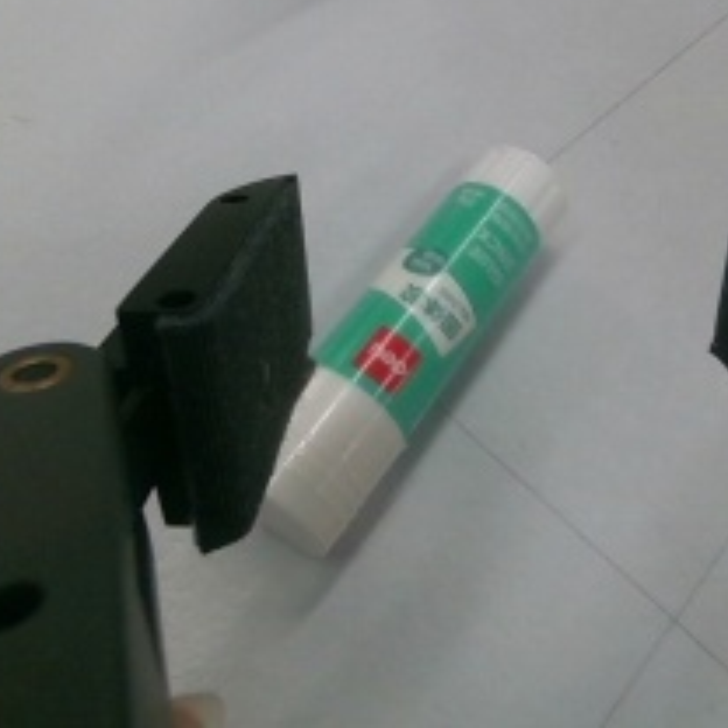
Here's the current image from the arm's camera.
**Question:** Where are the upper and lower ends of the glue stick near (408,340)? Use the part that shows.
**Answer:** (536,156) and (275,532)

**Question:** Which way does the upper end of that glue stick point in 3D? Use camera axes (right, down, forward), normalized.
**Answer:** (0.54, -0.76, 0.37)

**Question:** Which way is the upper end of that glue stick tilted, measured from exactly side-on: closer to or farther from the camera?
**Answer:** Farther.

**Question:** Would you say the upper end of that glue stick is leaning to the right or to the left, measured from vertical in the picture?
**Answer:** Right.

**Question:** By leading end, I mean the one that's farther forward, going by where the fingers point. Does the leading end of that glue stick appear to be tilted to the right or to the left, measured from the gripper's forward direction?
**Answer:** Right.

